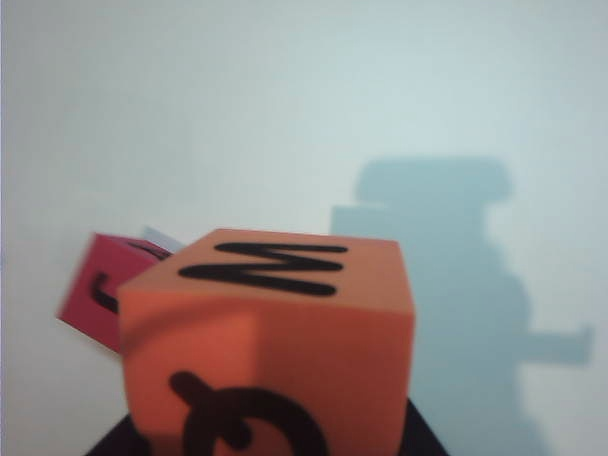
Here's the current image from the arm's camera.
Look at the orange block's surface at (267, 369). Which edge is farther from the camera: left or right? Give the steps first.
Normal (right, down, forward): x=-0.11, y=0.16, z=-0.98
Result: the left edge
